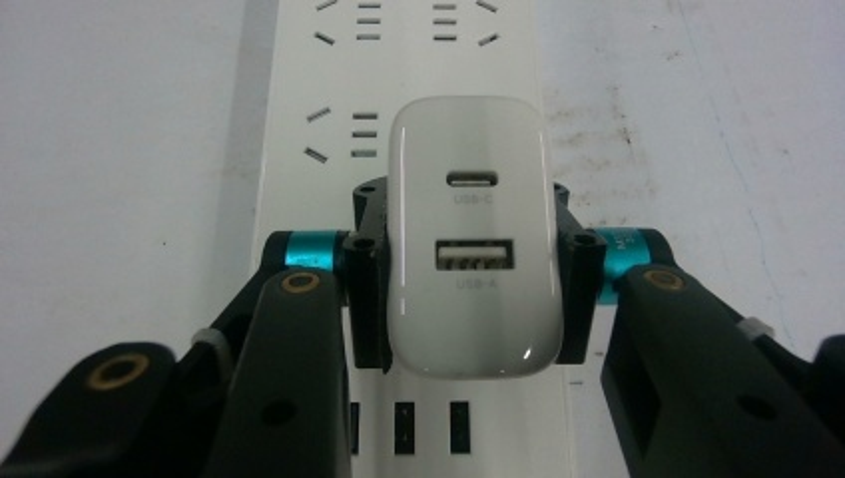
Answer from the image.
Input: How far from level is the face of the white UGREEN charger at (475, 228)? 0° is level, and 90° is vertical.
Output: 4 degrees.
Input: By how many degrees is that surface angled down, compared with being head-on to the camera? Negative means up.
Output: -14
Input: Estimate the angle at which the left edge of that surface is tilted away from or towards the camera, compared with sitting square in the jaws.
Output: 1 degree away.
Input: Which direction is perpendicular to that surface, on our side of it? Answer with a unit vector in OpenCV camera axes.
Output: (0.00, -0.21, -0.98)
